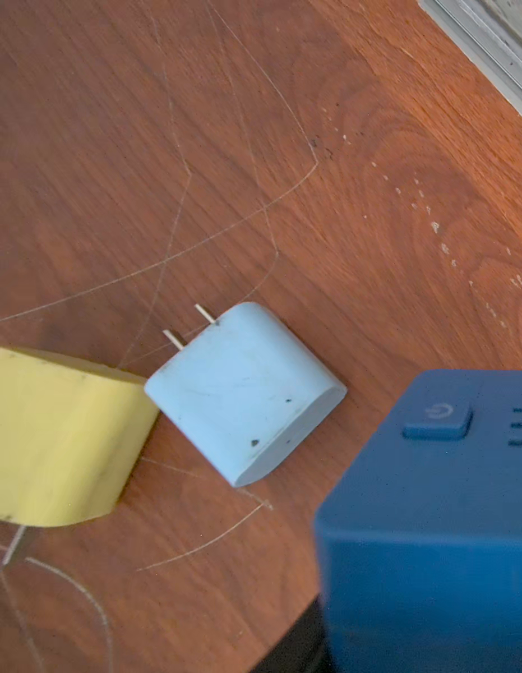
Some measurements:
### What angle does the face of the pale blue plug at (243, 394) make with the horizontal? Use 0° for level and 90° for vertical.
3 degrees

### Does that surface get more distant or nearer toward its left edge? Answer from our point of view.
More distant

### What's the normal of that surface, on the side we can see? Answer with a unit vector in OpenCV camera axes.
[-0.40, -0.18, -0.90]

